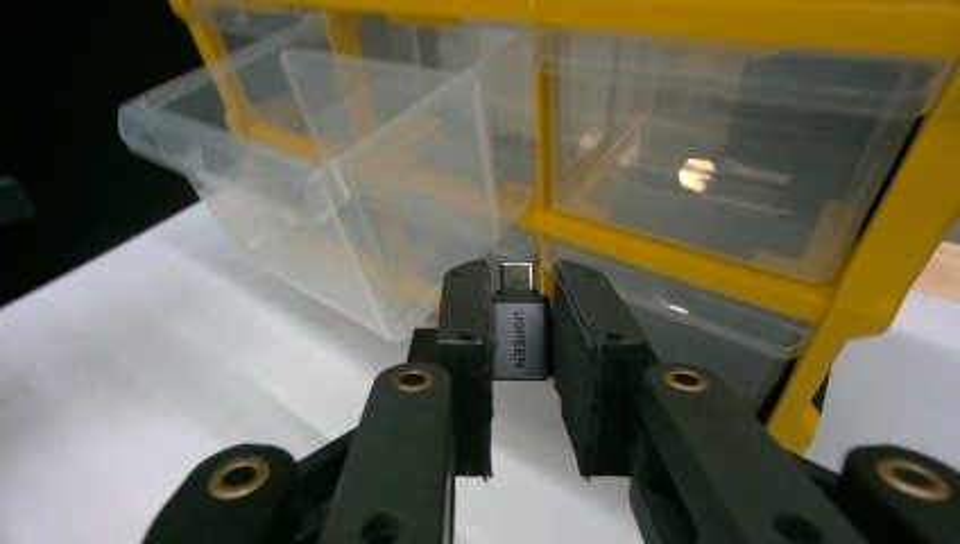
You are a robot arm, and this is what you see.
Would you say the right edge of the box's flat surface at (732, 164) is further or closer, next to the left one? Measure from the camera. Closer.
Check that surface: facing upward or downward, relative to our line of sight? Down.
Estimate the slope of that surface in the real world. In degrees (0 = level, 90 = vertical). 88 degrees.
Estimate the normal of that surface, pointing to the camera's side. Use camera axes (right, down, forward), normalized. x=-0.59, y=0.60, z=-0.54
